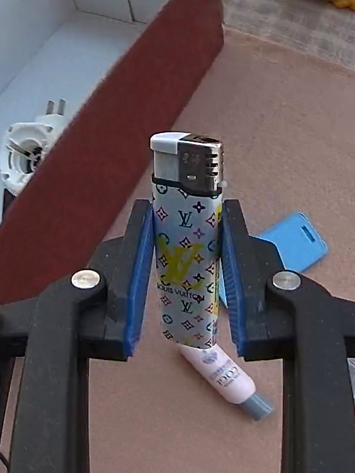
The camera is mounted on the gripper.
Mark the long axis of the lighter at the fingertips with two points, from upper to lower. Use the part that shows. (191, 132) and (187, 348)
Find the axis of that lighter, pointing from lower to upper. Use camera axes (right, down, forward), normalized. [0.01, -0.92, -0.40]
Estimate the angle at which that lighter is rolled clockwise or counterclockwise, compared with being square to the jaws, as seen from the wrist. CW by 1°
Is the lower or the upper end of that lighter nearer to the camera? upper
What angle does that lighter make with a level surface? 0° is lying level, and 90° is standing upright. 38°
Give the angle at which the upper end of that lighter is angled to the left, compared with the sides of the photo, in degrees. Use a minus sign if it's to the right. -1
